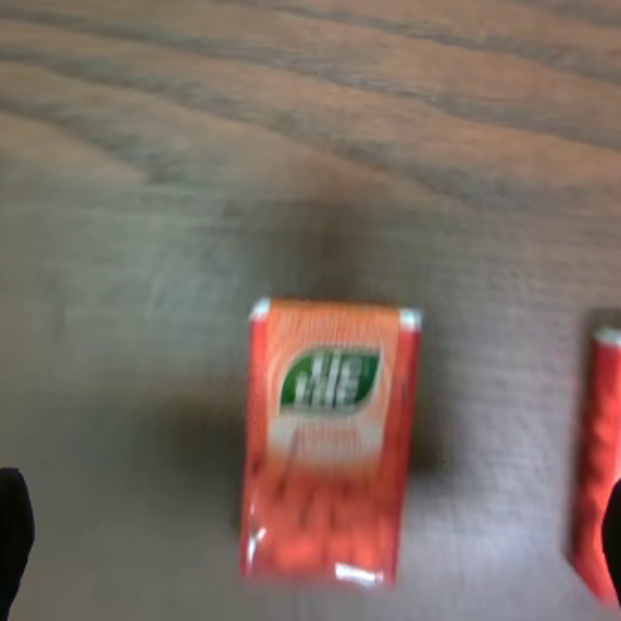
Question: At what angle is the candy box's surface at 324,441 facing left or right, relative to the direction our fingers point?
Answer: Right by 4°

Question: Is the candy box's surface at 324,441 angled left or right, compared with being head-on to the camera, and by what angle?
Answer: Right by 2°

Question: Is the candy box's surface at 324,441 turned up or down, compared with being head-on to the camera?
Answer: Down

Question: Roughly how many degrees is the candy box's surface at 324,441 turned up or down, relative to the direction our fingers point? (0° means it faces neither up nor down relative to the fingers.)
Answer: Up by 20°

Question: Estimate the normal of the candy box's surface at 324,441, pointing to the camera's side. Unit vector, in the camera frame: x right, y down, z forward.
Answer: [0.01, 0.14, -0.99]

